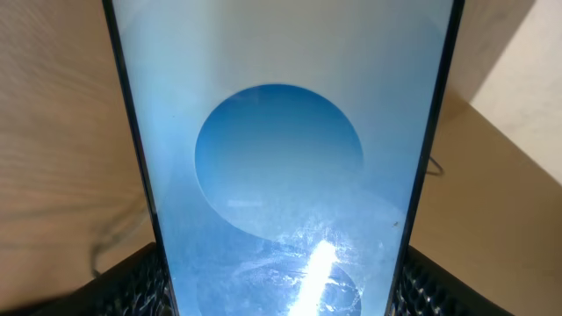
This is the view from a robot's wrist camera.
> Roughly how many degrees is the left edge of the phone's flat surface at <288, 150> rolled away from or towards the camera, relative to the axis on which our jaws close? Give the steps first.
Normal (right, down, forward): (-0.07, 0.37, -0.93)
Line between the fingertips: (1.00, 0.01, -0.01)
Result: 4 degrees away from the camera.
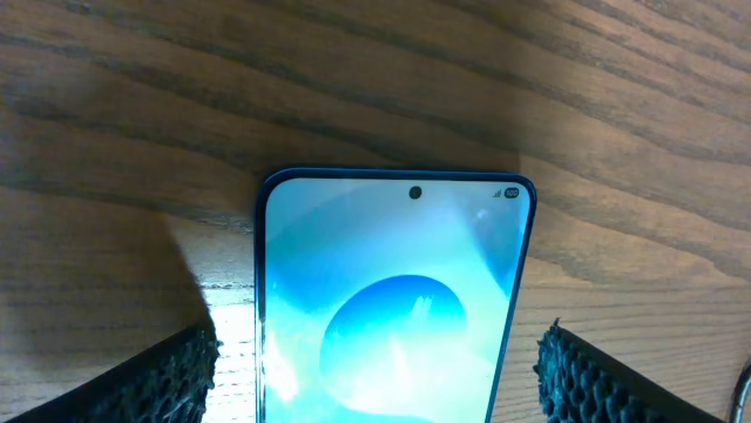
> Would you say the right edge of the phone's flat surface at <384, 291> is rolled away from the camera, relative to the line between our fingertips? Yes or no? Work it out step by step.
Normal (right, down, forward): (0.30, 0.29, -0.91)
Line between the fingertips: (1.00, 0.01, -0.01)
Result: Yes.
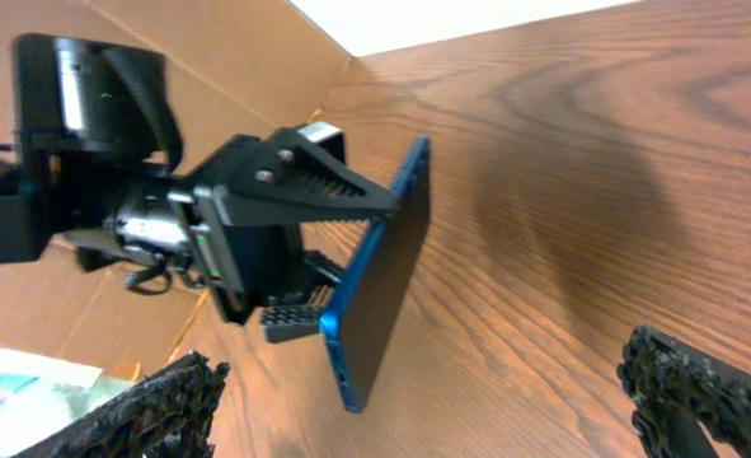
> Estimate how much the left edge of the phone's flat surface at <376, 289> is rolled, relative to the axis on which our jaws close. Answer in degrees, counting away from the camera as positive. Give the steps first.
Normal (right, down, forward): (0.93, 0.11, -0.34)
Line between the fingertips: (1.00, 0.01, -0.07)
Result: -73
